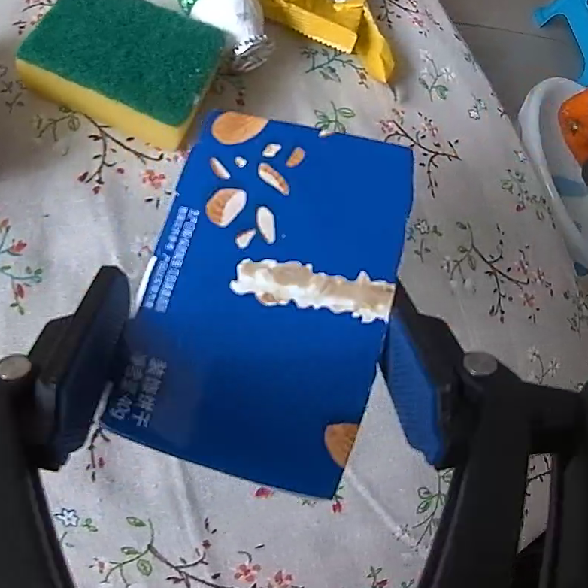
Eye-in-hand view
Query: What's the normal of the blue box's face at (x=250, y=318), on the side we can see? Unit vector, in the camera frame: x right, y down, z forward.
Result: (0.05, -0.26, -0.97)
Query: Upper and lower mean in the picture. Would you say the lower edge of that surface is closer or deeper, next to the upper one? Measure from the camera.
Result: Closer
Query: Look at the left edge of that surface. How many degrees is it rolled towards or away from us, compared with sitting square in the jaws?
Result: Away by 4°
